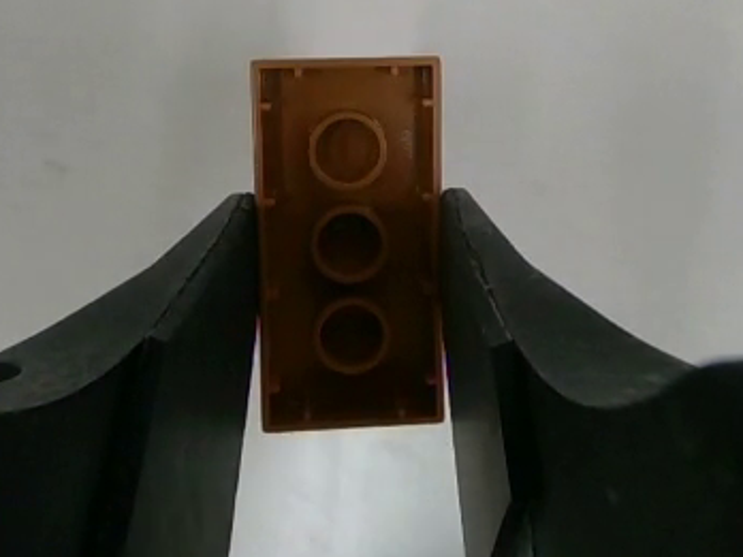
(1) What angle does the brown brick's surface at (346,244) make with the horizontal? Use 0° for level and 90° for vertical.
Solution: 7 degrees
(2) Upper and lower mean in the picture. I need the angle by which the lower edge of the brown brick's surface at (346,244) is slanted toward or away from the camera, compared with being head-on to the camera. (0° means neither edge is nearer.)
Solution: 6 degrees away
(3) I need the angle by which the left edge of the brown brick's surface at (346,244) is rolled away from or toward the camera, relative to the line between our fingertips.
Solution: 7 degrees toward
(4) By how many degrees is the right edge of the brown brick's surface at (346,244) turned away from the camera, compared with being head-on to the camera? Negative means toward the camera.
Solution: 4
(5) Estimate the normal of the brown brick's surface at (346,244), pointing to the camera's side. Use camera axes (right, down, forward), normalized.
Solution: [0.10, 0.15, -0.98]
